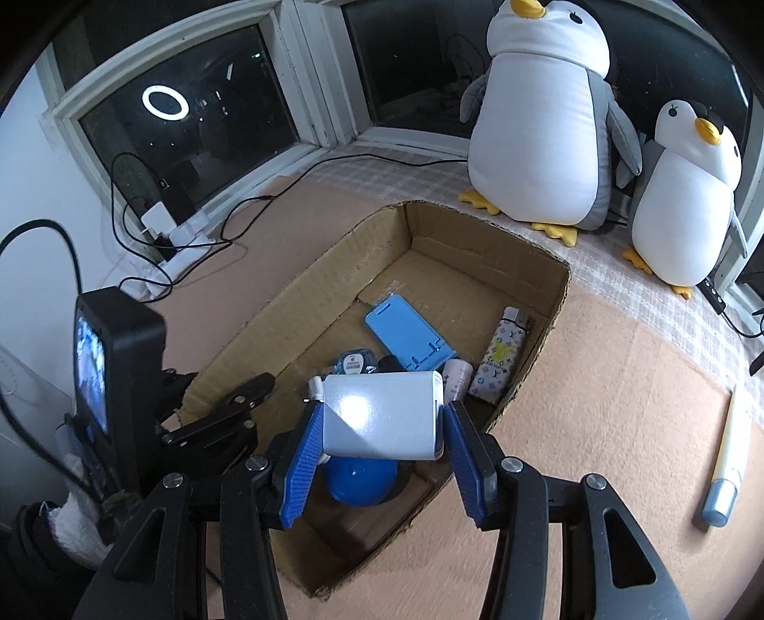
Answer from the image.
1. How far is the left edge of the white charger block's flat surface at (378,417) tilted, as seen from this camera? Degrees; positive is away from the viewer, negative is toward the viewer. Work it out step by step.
Normal (right, down, forward): [-0.20, -0.37, -0.91]
Result: 12
